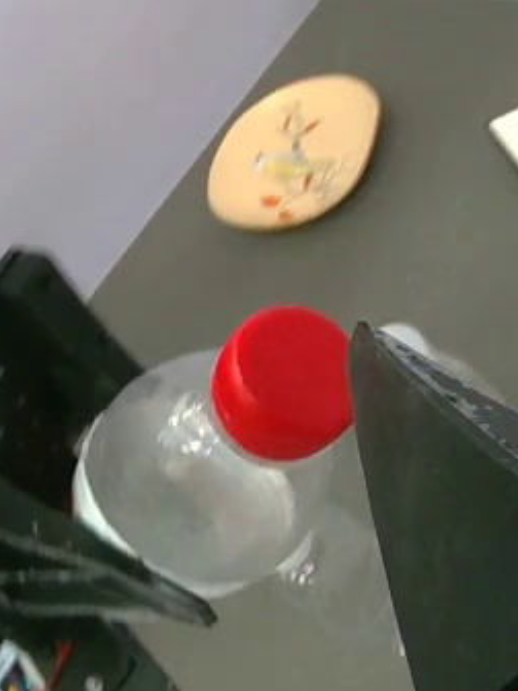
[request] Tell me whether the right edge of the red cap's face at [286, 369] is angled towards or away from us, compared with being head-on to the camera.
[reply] Away
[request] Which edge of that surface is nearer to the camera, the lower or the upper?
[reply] Lower
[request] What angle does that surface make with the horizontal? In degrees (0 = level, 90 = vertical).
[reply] 44 degrees
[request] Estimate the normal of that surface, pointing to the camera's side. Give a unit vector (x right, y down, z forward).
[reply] x=0.25, y=-0.40, z=-0.88
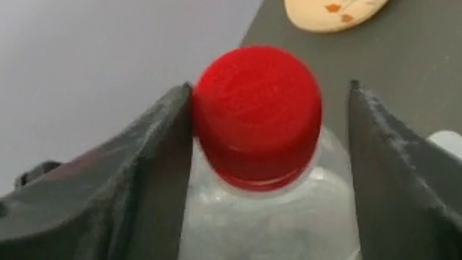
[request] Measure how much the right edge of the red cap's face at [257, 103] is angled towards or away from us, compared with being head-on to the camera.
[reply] Towards by 4 degrees
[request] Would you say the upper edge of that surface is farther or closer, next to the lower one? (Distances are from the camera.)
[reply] Farther
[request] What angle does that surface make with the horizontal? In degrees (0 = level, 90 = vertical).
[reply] 37 degrees
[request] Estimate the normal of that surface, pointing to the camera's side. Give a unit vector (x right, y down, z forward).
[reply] x=-0.10, y=-0.41, z=-0.90
